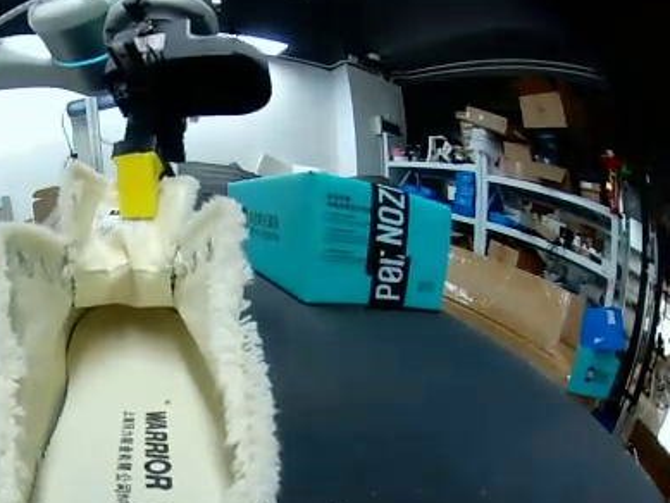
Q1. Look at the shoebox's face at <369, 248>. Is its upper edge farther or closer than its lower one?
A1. closer

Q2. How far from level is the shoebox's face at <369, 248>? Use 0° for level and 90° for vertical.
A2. 89 deg

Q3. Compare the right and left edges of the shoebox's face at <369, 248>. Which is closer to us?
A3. the left edge

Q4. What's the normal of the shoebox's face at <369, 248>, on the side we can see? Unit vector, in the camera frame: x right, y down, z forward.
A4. (0.49, 0.16, -0.85)

